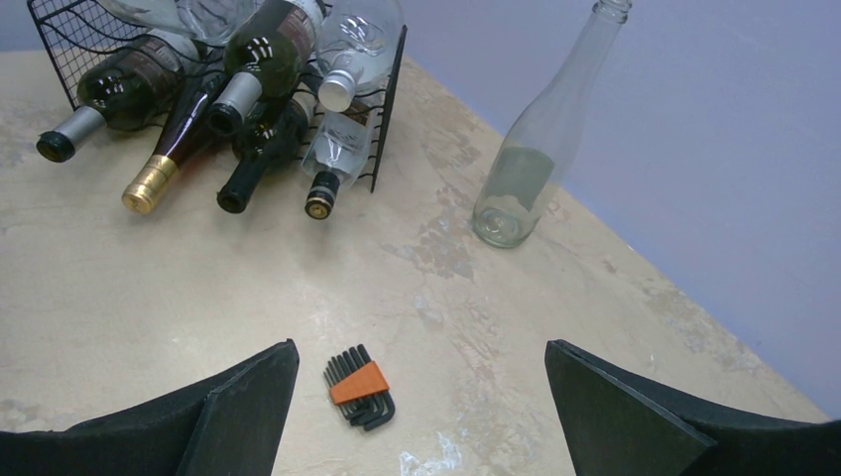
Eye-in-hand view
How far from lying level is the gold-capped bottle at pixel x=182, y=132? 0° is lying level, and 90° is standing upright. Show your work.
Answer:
Ends: lower x=139, y=213; upper x=224, y=52
Axis, upper to lower (right, down, forward): [-0.05, 0.82, -0.57]
Up: [0.22, -0.67, -0.71]
Result: 9 degrees.
